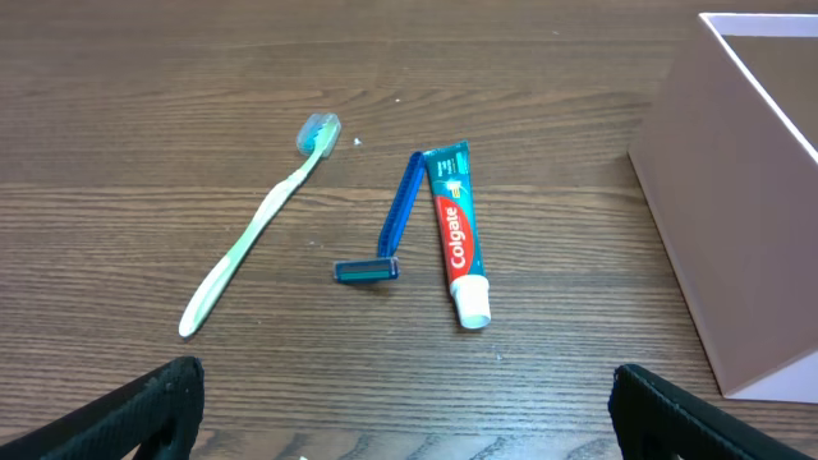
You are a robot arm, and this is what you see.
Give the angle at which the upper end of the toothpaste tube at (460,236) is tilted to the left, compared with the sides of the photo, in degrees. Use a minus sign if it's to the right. 9
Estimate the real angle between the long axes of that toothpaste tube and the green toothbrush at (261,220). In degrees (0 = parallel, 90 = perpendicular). 24 deg
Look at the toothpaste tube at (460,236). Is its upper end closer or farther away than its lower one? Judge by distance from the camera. farther away
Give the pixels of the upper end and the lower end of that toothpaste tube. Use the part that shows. (445,144) and (475,328)
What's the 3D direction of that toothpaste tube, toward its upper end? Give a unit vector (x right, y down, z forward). x=-0.05, y=-0.77, z=0.64
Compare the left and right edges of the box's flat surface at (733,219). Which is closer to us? right
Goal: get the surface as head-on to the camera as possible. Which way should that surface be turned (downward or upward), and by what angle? turn it down by 5 deg
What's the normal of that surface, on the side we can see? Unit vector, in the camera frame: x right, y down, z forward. x=-1.00, y=-0.04, z=0.06
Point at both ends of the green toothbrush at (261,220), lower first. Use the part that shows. (178,334) and (337,117)
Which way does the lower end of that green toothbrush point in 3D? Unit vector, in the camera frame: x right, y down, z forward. x=-0.36, y=0.76, z=-0.54
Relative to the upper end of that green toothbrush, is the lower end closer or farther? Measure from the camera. closer
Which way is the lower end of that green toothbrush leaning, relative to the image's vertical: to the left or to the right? left
